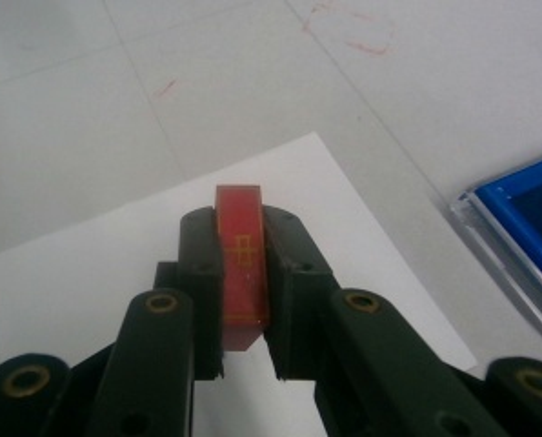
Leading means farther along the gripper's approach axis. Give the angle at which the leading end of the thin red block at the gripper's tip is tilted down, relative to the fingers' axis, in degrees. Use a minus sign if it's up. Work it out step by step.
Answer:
Ends: upper <238, 183>; lower <248, 350>
Axis, lower to upper (right, down, forward): [-0.09, -0.88, 0.47]
Fingers: [-0.17, -0.31, 0.94]
Result: -44
